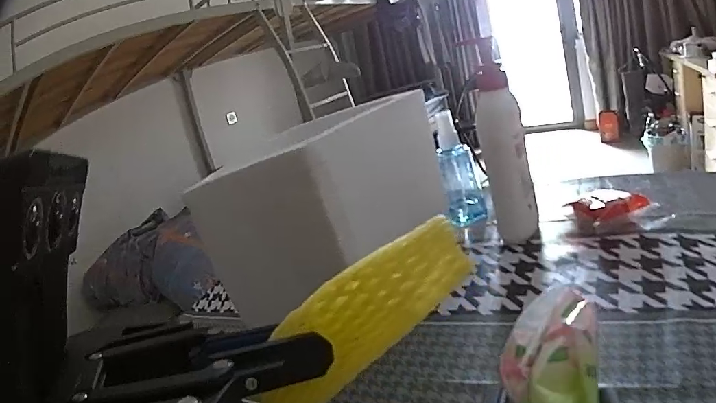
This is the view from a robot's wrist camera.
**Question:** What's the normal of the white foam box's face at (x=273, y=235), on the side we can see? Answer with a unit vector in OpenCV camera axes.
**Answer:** (-0.50, 0.42, -0.76)

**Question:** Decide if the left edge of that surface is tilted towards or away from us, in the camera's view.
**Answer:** away from us

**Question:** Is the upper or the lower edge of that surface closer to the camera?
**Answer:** the upper edge

